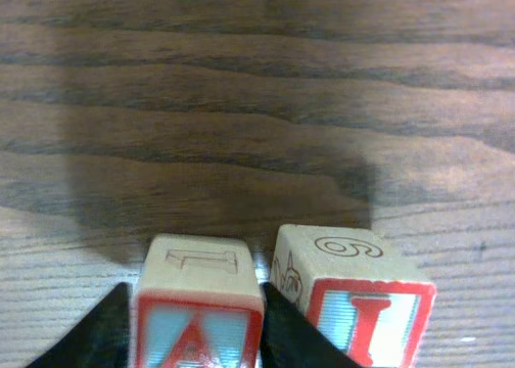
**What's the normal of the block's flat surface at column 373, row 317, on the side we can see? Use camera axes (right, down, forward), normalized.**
[0.17, 0.26, -0.95]

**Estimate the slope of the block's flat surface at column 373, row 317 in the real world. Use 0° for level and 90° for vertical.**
2°

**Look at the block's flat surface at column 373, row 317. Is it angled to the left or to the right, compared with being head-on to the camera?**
right

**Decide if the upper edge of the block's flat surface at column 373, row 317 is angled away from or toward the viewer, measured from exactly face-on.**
toward

